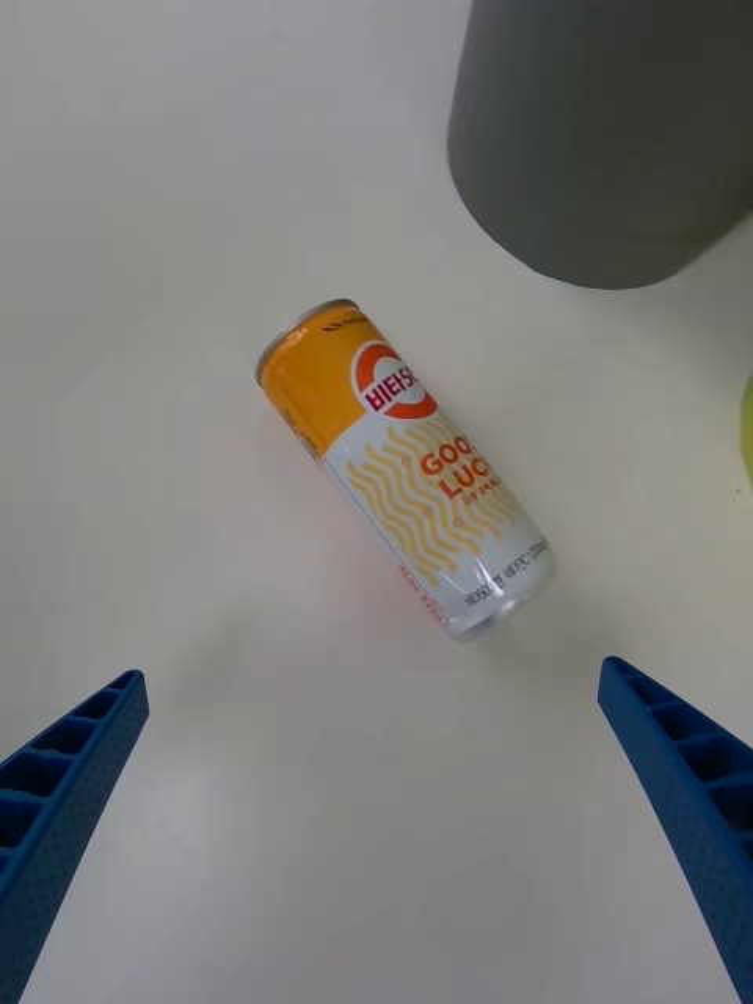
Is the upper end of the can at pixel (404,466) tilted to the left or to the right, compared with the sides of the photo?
left
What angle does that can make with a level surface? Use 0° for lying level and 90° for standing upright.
0°
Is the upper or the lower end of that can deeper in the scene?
upper
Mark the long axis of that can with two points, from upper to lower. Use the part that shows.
(296,320) and (511,611)
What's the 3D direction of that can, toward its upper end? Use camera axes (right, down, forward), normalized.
[-0.58, -0.80, 0.13]
